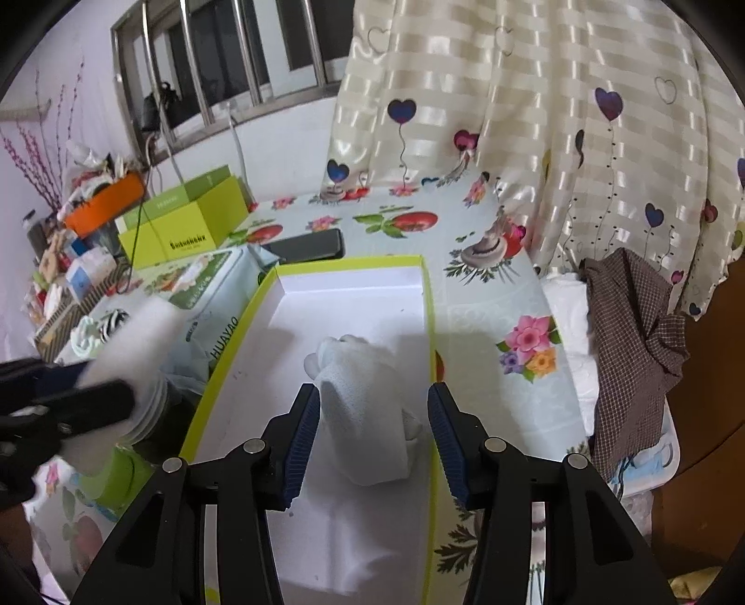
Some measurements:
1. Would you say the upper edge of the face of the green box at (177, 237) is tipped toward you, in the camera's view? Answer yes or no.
yes
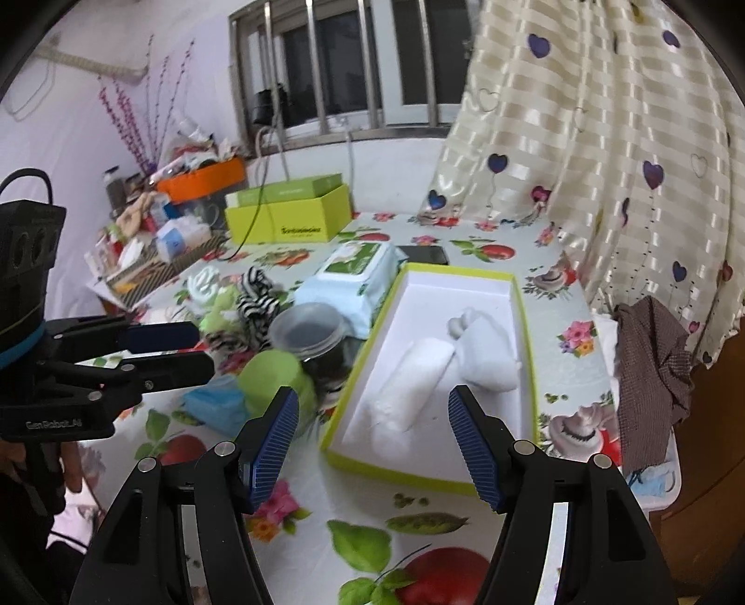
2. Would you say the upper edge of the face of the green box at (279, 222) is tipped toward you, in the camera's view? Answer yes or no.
yes
